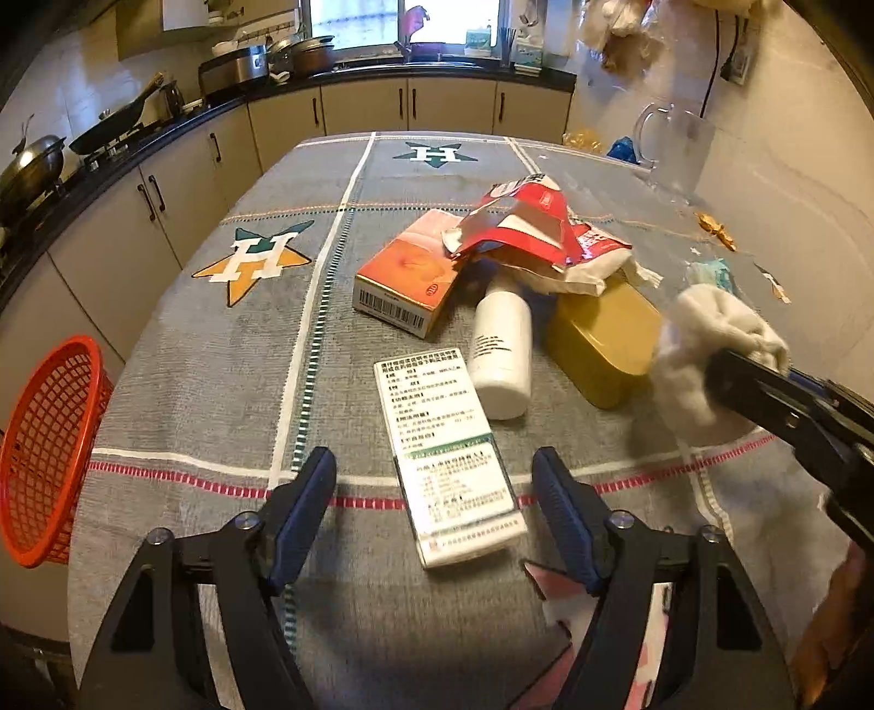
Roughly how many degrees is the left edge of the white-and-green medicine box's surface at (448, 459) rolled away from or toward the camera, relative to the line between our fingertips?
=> Toward by 2 degrees
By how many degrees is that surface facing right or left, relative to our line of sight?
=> Right by 5 degrees
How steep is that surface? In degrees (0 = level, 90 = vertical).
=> 0 degrees
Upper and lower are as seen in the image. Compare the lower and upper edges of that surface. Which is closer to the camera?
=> Lower
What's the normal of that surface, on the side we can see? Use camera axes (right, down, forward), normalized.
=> x=0.05, y=-0.61, z=-0.79
